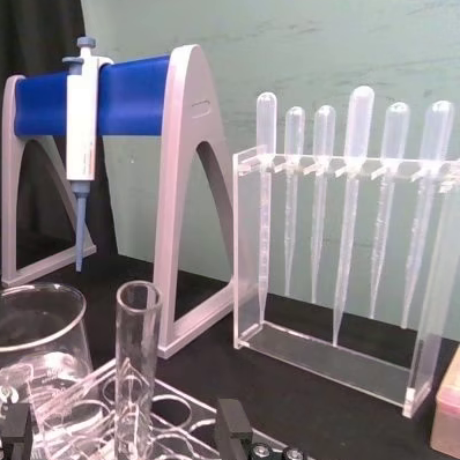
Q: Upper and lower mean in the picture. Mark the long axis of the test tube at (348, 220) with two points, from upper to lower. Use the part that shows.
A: (362, 85) and (335, 345)
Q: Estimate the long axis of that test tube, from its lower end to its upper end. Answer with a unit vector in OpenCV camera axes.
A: x=-0.04, y=-0.91, z=-0.42
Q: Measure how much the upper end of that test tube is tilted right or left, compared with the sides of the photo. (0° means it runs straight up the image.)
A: 6° right
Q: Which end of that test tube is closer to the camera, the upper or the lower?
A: The upper end
